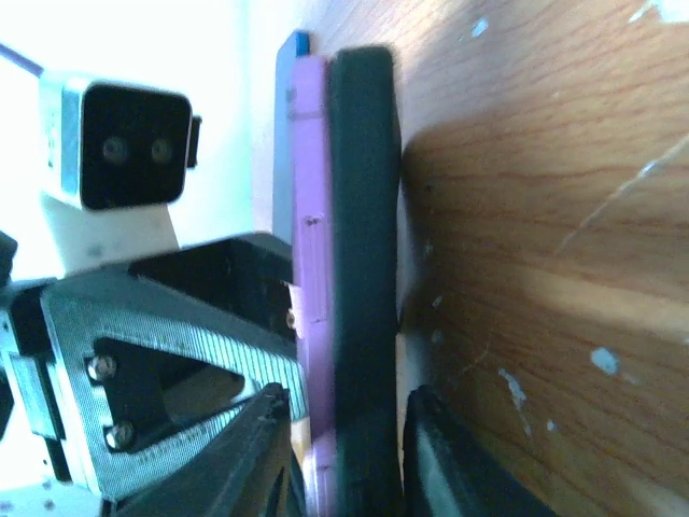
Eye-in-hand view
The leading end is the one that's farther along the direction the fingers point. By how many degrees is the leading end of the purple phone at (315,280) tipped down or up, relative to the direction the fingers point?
67° up

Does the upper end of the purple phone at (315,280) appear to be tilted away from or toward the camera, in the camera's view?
Toward

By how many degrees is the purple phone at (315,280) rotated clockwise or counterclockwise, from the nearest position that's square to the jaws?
1° counterclockwise

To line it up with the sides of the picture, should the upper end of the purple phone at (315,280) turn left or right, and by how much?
Turn it 2° right

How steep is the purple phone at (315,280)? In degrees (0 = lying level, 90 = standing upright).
1°

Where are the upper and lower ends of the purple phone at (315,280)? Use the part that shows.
(308,56) and (324,516)

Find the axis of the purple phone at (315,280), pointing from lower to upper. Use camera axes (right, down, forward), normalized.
(-0.03, -1.00, -0.09)

